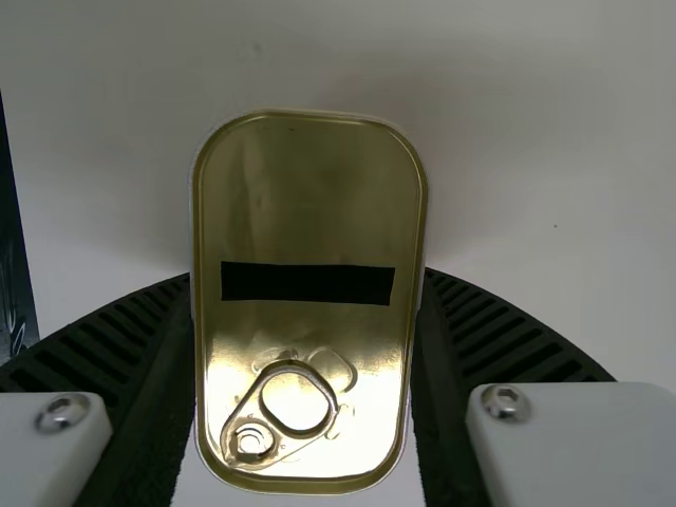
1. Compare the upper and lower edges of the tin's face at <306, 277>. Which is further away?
The lower edge.
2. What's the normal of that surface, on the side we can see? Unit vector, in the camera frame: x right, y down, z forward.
[0.04, 0.23, -0.97]
